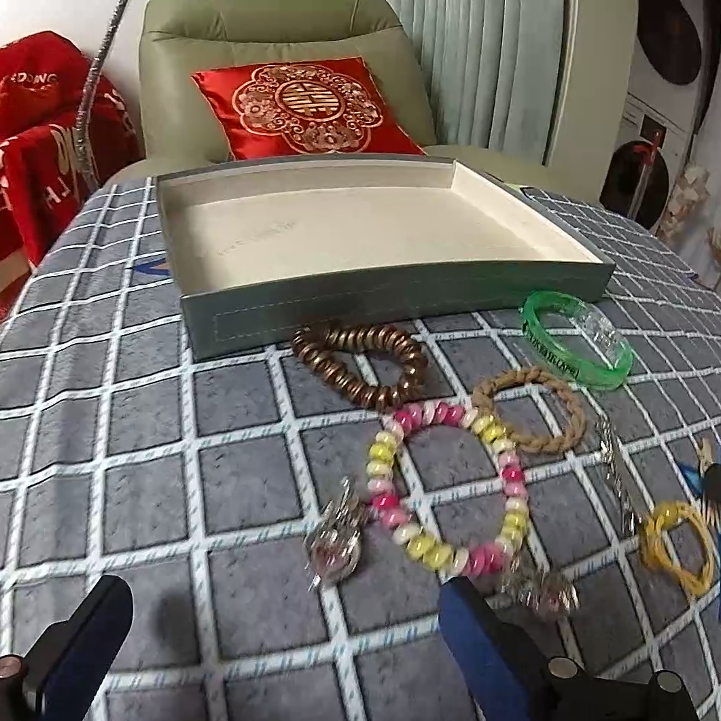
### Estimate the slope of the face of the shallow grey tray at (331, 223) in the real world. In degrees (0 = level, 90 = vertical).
1 degree.

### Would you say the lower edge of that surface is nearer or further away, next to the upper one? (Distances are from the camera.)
Nearer.

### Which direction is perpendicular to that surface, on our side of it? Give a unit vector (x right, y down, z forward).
x=0.12, y=-0.74, z=-0.66

